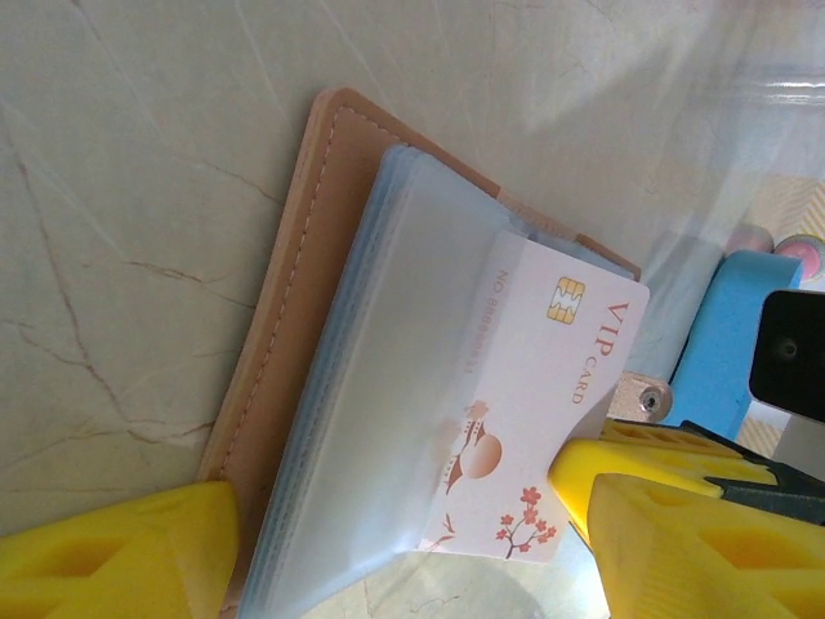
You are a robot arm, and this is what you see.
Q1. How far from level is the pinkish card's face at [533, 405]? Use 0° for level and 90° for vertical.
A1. 27 deg

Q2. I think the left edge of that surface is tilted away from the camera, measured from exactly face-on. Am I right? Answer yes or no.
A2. No

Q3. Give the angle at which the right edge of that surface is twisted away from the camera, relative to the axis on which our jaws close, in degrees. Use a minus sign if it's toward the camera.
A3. 20

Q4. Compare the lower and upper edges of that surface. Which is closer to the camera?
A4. The upper edge

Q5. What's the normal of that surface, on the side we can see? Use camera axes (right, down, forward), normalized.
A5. (0.36, 0.24, -0.90)

